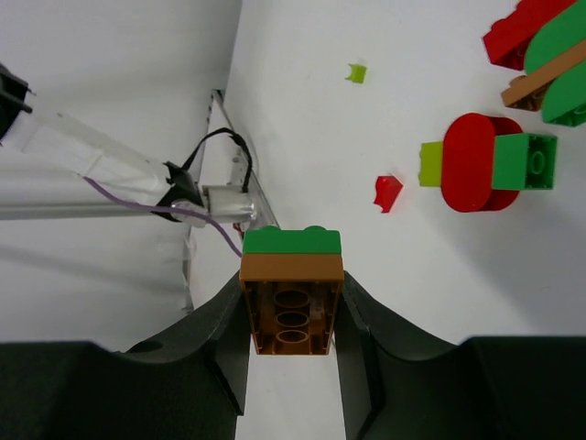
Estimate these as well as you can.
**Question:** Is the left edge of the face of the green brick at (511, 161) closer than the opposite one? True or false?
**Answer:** false

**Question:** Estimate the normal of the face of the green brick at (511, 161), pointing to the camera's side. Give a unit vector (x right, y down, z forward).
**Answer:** x=-0.87, y=0.05, z=-0.49

